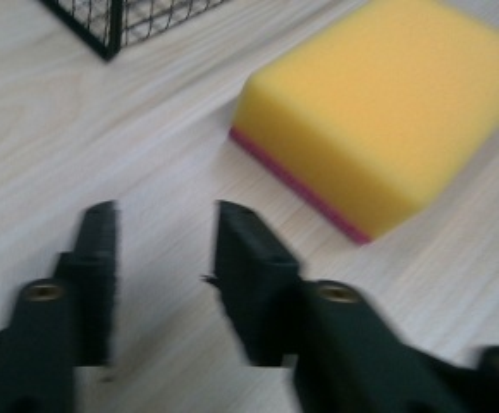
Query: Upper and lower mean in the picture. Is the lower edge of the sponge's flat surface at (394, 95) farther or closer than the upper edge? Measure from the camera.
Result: closer
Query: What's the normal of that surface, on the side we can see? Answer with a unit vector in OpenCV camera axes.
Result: x=0.32, y=-0.48, z=-0.82
